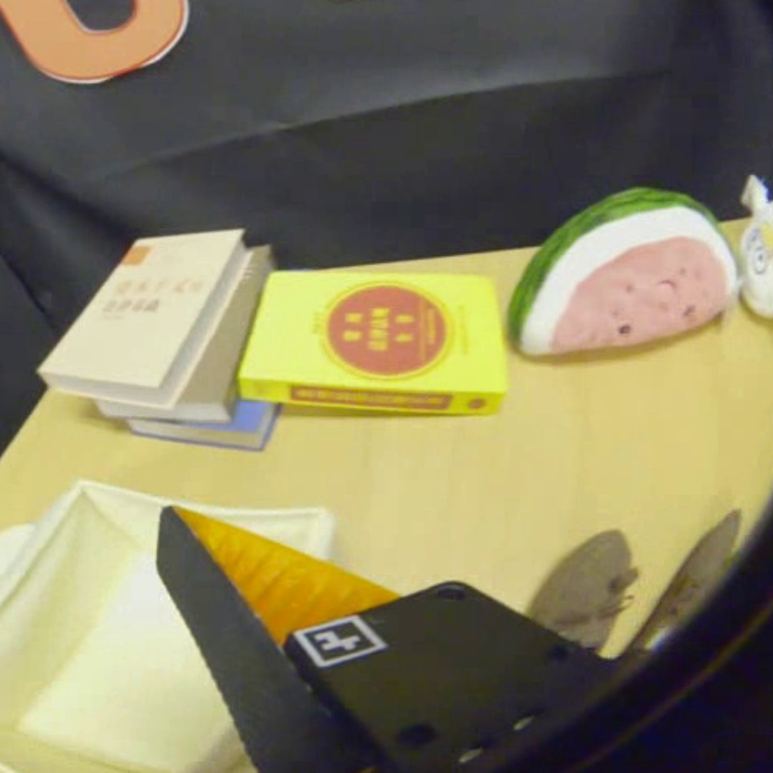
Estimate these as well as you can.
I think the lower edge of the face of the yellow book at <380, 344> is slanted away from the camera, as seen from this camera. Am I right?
no
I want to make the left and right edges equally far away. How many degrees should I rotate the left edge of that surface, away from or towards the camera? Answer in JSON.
{"turn": "away", "degrees": 5}
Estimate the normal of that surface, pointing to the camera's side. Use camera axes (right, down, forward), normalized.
(0.10, -0.57, -0.82)
